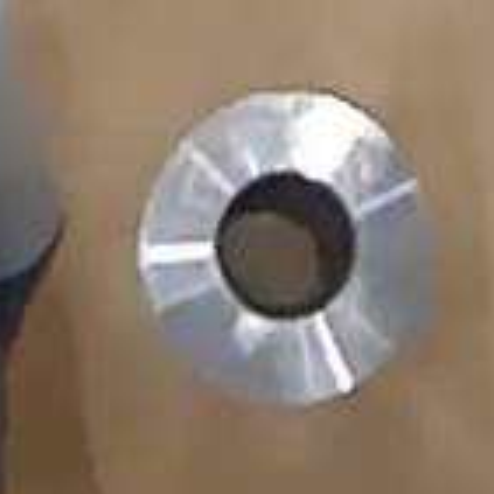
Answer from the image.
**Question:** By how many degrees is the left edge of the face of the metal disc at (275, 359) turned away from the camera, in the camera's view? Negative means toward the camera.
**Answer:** 2

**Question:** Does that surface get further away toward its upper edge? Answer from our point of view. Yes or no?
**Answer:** no

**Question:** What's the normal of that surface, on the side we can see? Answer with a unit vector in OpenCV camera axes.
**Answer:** x=-0.04, y=0.11, z=-0.99

